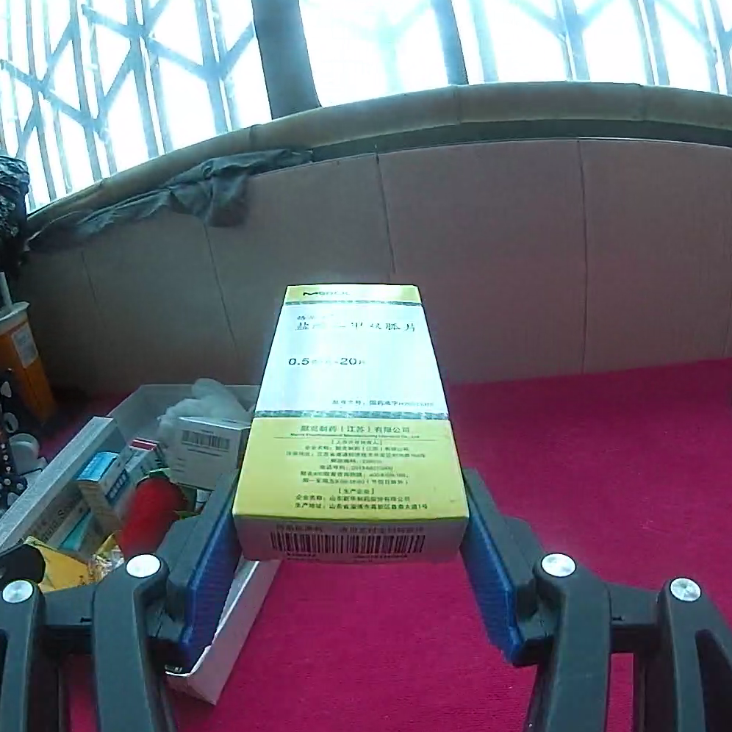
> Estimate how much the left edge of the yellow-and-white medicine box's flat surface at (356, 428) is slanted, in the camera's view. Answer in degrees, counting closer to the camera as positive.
3
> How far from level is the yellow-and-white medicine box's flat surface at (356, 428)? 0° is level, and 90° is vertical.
17 deg
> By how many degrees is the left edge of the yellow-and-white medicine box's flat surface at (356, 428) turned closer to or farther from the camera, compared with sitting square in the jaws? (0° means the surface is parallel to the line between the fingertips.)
closer by 2 deg
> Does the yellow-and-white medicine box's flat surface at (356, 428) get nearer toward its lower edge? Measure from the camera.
yes
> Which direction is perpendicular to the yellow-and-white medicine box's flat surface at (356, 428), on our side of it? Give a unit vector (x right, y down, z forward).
x=0.05, y=-0.79, z=-0.62
